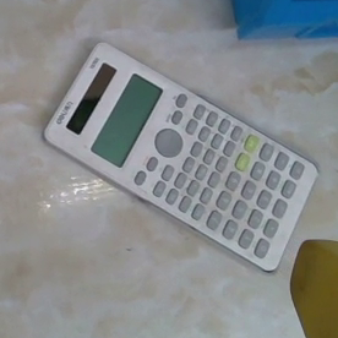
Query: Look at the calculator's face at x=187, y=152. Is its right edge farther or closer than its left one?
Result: Farther.
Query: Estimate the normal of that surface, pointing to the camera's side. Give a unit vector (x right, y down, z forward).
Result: [0.29, -0.07, -0.95]
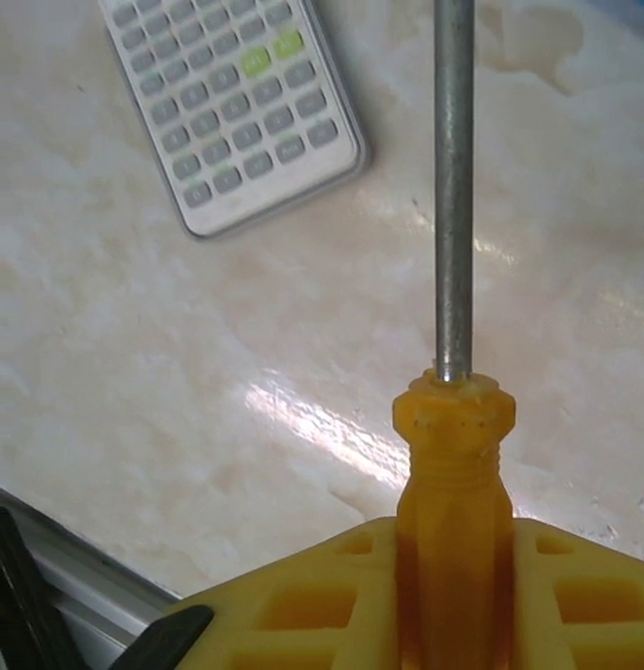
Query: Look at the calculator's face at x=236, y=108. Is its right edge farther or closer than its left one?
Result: Closer.
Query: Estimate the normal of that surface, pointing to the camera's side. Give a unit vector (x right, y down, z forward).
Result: [-0.39, 0.12, -0.91]
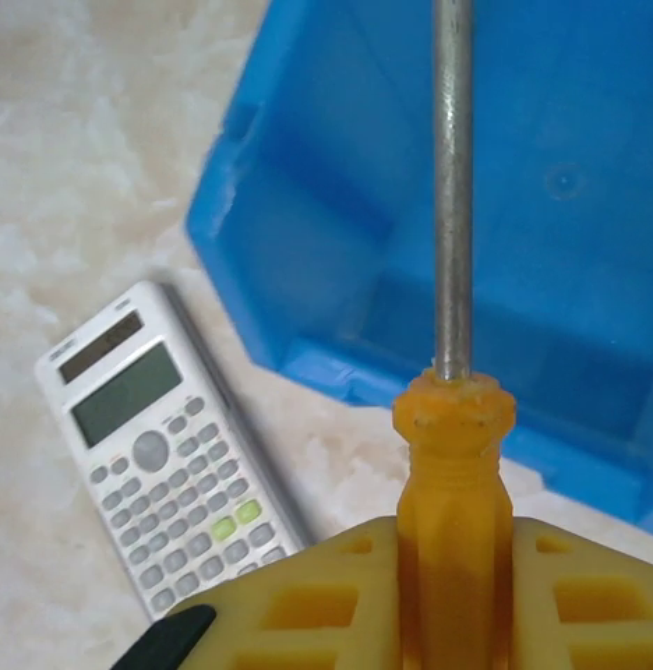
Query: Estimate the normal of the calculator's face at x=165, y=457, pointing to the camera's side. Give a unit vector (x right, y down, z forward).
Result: [-0.40, -0.10, -0.91]
